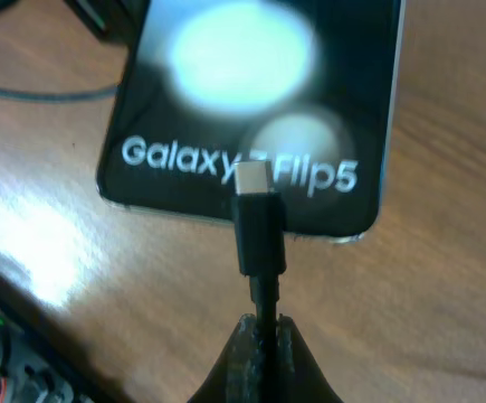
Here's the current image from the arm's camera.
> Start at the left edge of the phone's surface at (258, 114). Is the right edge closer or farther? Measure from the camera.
Closer.
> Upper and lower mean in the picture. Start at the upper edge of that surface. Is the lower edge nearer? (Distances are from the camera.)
Yes.
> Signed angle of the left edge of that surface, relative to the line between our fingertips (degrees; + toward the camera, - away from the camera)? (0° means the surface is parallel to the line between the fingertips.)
-6
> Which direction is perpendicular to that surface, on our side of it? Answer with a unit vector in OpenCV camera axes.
(-0.18, -0.20, -0.96)
